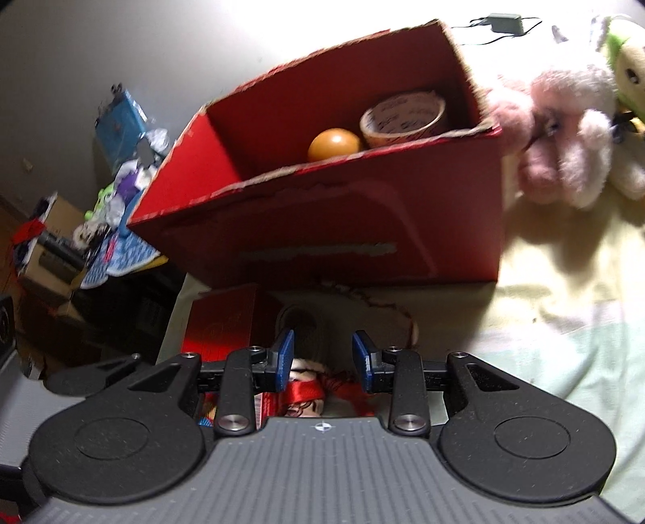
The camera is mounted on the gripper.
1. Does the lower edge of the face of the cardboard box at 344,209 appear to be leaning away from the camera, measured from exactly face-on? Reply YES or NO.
YES
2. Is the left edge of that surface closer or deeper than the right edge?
Deeper
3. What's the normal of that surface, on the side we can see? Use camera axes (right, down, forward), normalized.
[-0.19, 0.86, -0.48]
